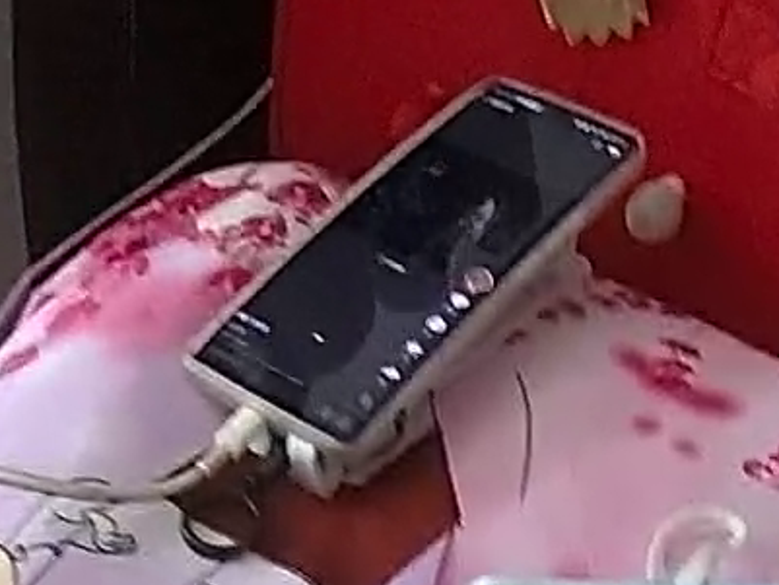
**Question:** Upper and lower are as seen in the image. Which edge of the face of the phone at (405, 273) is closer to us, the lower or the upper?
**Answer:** Lower

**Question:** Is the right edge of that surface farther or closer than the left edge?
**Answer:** Closer

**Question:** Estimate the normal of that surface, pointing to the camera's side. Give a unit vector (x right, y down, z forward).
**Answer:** [-0.13, -0.69, -0.71]

